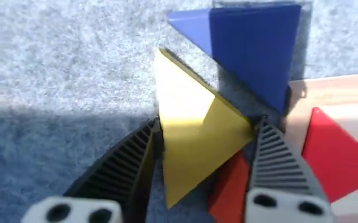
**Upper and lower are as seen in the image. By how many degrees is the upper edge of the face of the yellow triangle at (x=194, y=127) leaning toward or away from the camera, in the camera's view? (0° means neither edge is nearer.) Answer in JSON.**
{"direction": "toward", "degrees": 38}

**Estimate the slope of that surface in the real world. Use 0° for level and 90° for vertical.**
3 degrees

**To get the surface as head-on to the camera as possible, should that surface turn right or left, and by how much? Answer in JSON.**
{"turn": "left", "degrees": 4}

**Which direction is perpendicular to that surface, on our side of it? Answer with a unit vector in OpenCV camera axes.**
(0.00, 0.57, -0.82)

